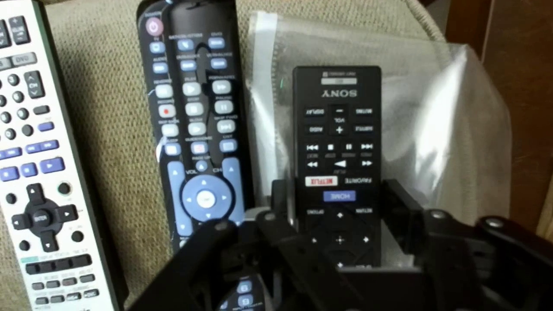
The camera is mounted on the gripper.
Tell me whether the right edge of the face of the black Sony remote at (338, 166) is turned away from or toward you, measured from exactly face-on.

Away.

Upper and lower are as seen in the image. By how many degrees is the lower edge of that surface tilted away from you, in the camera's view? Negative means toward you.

5

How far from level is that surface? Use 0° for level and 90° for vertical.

13°.

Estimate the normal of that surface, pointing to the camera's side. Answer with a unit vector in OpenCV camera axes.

x=0.07, y=0.05, z=-1.00

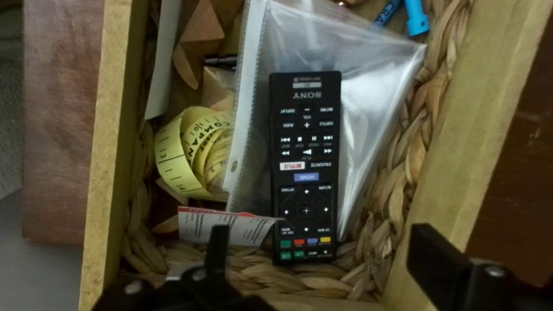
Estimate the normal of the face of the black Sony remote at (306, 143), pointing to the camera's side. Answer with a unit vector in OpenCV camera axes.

x=0.18, y=0.16, z=-0.97

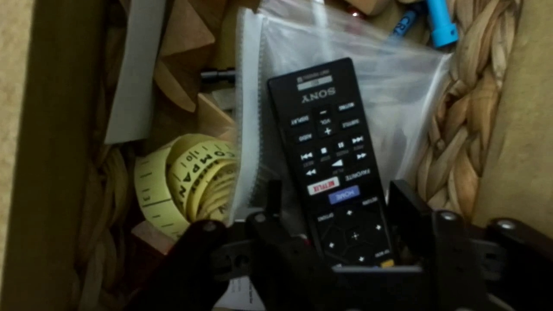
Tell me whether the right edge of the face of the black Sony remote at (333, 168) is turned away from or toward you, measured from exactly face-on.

Away.

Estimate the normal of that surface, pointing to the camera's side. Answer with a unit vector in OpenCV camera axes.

x=0.19, y=0.06, z=-0.98

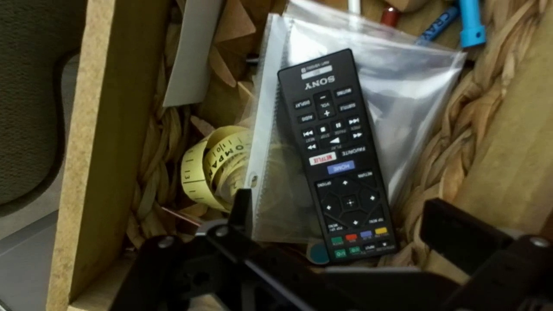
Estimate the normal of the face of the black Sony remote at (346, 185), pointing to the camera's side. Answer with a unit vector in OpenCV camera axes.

x=-0.13, y=0.22, z=-0.97

